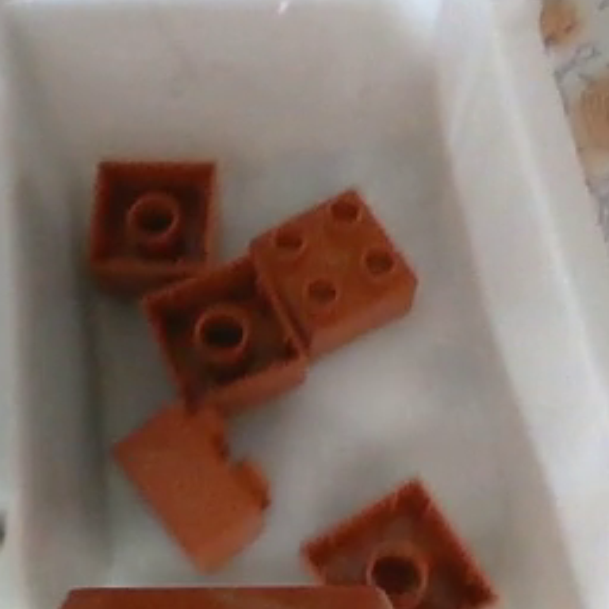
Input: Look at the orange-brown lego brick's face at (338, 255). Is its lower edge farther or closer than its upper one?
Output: closer
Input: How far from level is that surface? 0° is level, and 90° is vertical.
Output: 1°
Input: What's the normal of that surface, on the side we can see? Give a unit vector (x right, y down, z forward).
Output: x=-0.02, y=-0.38, z=-0.92
